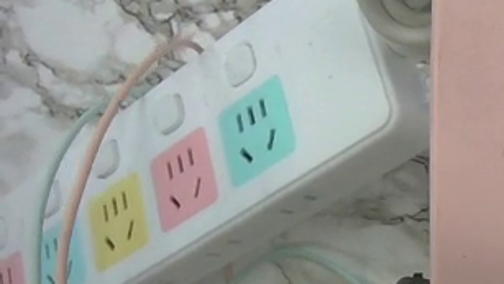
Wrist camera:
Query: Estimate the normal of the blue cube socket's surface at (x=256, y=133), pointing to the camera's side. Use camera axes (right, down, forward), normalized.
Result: [-0.73, -0.15, -0.67]
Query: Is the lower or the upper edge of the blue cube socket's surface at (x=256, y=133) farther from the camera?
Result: upper
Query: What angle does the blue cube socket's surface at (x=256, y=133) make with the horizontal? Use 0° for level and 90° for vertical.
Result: 16°
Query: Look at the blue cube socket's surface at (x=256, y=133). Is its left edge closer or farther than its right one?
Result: farther
